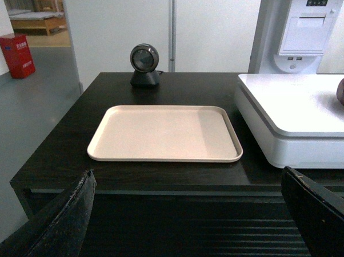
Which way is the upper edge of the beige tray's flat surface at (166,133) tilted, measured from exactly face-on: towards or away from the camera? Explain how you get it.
Normal (right, down, forward): (0.00, -0.85, -0.53)
Result: away
